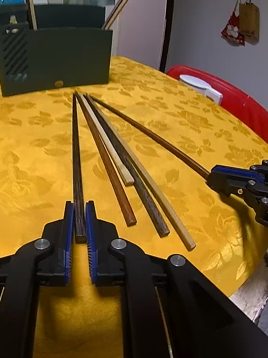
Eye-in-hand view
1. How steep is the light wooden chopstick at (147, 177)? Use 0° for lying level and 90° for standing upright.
0 deg
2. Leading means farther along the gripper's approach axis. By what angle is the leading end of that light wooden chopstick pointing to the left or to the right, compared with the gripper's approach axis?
To the left by 16 deg
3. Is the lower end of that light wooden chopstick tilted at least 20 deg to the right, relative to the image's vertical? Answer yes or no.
Yes
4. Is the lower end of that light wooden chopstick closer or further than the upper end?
Closer
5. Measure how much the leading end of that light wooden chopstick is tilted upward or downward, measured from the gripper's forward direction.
Upward by 26 deg
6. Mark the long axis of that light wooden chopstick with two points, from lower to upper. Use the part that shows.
(191, 250) and (95, 107)
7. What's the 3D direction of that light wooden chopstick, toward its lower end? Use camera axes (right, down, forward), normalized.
(0.44, 0.70, -0.56)
